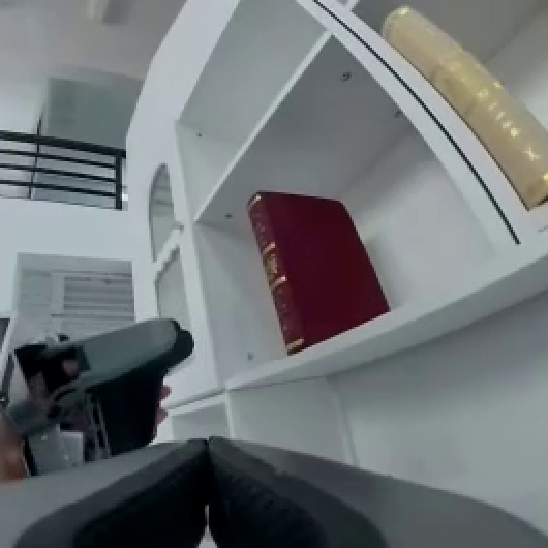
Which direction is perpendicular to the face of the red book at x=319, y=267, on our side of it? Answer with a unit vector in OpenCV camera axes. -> x=0.42, y=-0.47, z=-0.78
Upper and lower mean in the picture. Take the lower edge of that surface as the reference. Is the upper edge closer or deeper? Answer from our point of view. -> deeper
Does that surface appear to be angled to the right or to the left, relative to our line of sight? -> right
